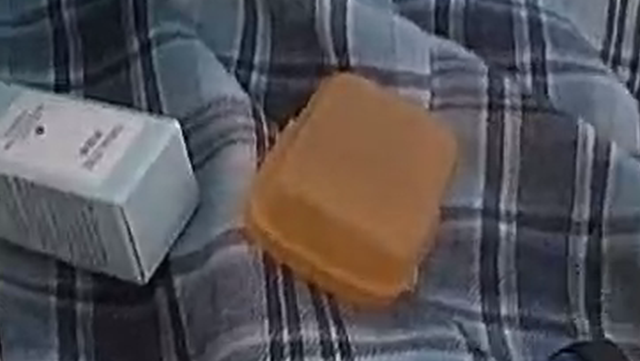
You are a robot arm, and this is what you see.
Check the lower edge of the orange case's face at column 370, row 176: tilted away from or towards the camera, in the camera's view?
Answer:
Towards.
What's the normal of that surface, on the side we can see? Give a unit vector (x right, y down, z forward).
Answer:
[0.30, -0.71, -0.64]
